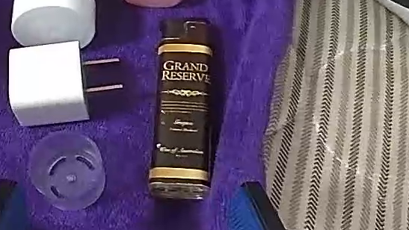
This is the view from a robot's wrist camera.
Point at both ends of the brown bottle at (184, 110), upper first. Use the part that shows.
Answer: (186, 19) and (181, 200)
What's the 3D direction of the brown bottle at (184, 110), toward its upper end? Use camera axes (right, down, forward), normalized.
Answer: x=0.01, y=-0.90, z=0.43
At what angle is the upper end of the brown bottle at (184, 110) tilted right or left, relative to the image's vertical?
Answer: 2° right
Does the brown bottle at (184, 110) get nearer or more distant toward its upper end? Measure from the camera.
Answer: more distant
